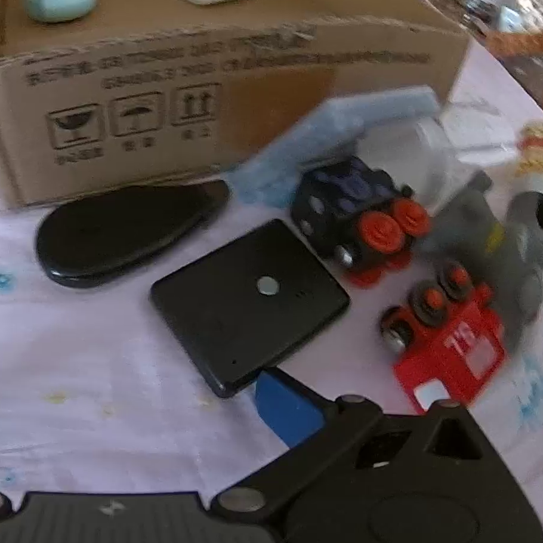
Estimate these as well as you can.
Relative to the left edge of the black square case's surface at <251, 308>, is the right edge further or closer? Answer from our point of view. Further.
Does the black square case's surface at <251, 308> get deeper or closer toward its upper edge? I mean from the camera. Deeper.
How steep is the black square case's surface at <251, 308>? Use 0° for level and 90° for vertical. 3°.
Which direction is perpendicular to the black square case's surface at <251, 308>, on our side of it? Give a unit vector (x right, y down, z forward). (0.23, -0.55, -0.81)
